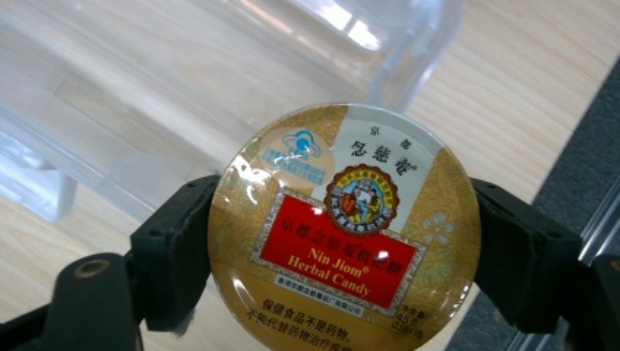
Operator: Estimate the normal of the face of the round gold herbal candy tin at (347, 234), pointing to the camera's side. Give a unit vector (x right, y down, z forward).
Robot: [0.00, 0.07, -1.00]
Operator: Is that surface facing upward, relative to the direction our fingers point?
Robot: yes
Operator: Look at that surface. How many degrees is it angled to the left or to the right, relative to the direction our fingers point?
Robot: 0 degrees
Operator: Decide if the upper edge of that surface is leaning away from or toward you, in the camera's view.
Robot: toward
